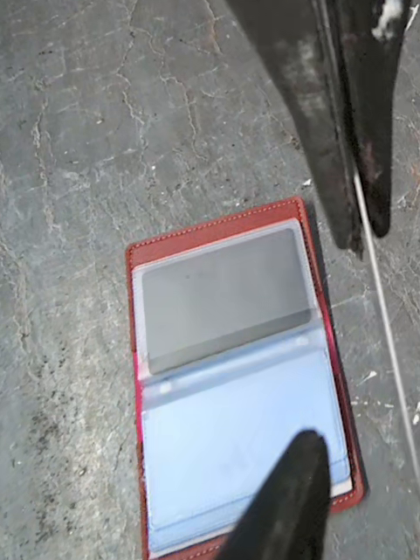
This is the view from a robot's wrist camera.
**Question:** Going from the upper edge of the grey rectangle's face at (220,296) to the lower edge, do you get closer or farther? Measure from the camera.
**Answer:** closer

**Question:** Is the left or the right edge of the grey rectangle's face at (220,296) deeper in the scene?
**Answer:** left

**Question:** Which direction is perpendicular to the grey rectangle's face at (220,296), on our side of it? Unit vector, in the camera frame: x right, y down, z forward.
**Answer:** [-0.29, -0.30, -0.91]

